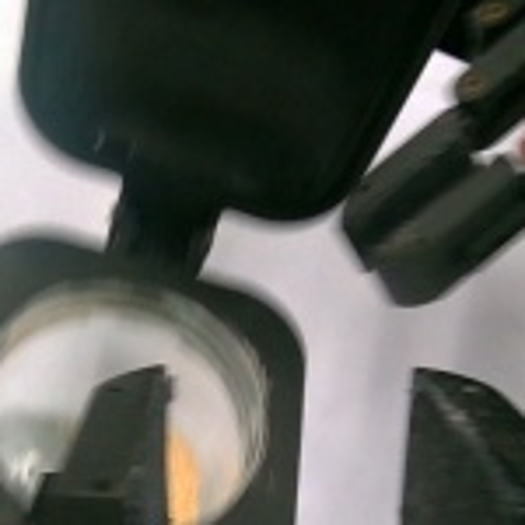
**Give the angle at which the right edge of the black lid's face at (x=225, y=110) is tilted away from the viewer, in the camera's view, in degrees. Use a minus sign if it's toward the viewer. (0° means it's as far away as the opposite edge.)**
-7

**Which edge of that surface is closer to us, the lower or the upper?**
The upper edge

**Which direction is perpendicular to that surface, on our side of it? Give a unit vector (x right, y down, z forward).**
[-0.07, 0.63, -0.77]

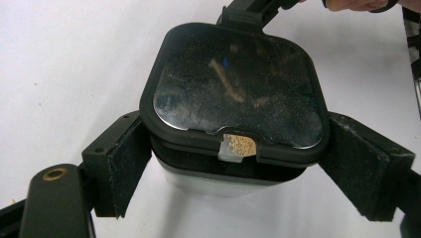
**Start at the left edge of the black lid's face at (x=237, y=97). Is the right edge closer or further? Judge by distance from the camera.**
Further

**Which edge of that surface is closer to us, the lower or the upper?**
The lower edge

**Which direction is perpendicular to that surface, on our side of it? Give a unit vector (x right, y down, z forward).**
[0.12, -0.47, -0.88]

